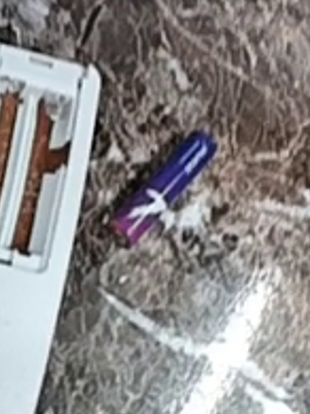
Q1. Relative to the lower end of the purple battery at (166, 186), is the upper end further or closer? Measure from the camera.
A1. further

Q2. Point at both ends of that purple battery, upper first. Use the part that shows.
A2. (211, 136) and (120, 235)

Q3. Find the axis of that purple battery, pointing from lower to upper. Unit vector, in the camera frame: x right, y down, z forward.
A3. [0.62, -0.64, 0.45]

